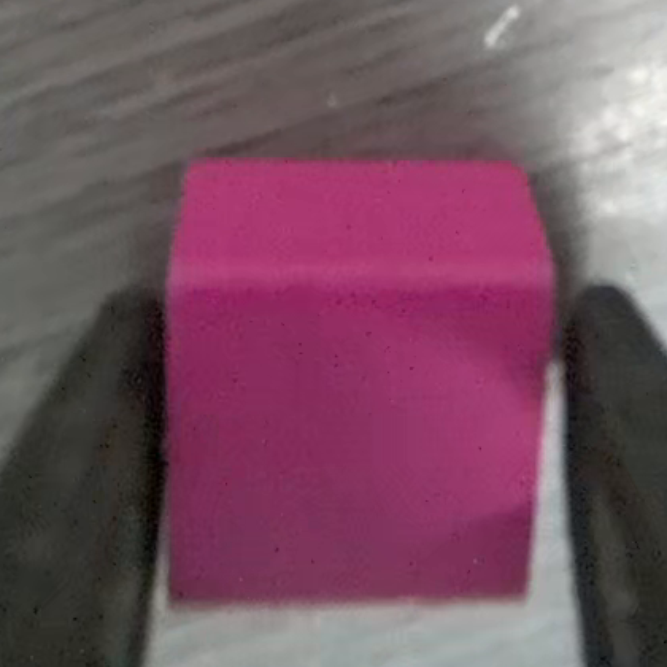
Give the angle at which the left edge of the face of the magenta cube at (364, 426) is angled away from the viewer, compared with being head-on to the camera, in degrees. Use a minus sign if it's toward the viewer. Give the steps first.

Normal (right, down, forward): [0.00, 0.59, -0.81]
Result: -2

